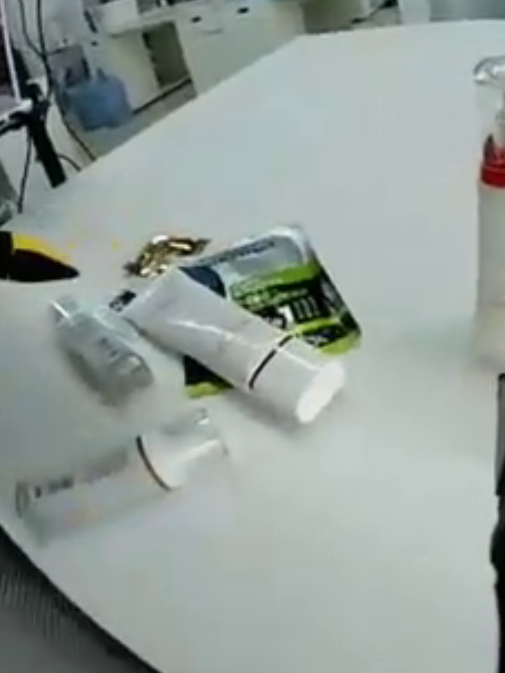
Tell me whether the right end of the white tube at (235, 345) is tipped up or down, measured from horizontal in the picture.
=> down
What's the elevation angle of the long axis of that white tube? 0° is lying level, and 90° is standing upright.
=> 5 deg
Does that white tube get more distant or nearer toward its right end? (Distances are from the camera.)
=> nearer
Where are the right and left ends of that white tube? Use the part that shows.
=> (335, 398) and (137, 287)
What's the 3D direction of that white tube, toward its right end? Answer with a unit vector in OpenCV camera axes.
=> (0.64, 0.34, -0.68)
